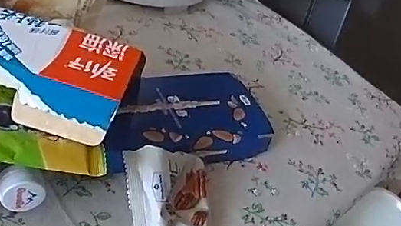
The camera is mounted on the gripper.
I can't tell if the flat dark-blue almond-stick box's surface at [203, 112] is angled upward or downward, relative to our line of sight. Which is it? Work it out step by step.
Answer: Normal (right, down, forward): (0.31, -0.74, -0.60)
Result: up
